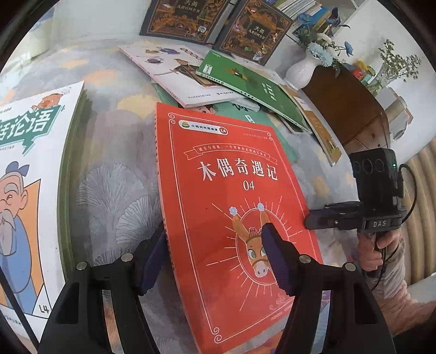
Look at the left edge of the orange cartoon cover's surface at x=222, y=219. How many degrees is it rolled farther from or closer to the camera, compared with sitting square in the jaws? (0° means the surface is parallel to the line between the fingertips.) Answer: closer to the camera by 26°
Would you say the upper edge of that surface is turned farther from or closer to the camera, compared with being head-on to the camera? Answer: farther from the camera
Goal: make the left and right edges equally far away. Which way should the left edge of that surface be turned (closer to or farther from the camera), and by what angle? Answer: turn it farther from the camera by 30°
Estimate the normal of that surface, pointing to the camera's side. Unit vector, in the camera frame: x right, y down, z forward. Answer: (0.46, -0.44, -0.77)
